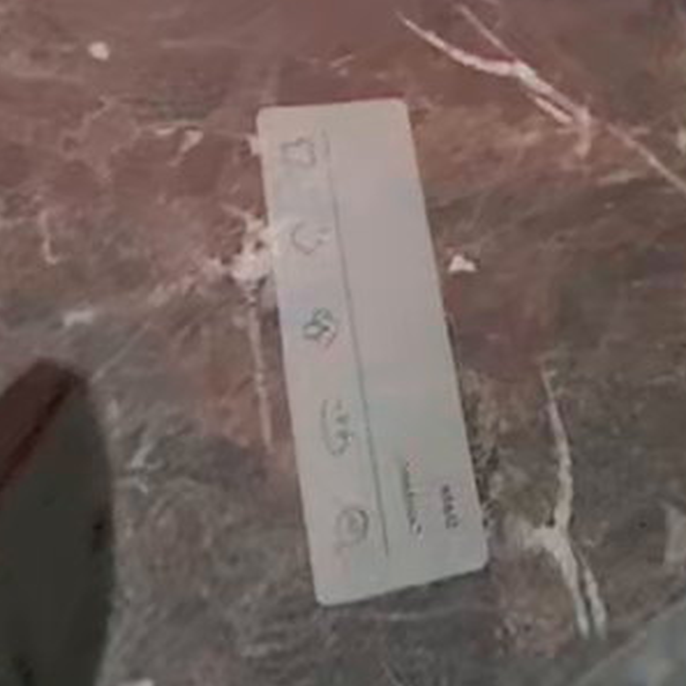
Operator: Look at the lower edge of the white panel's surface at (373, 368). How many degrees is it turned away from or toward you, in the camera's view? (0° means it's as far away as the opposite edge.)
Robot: 22 degrees toward me.
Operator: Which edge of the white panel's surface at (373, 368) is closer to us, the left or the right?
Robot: The left edge.
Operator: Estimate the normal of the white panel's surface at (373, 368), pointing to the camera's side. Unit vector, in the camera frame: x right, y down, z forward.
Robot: x=0.23, y=-0.37, z=-0.90
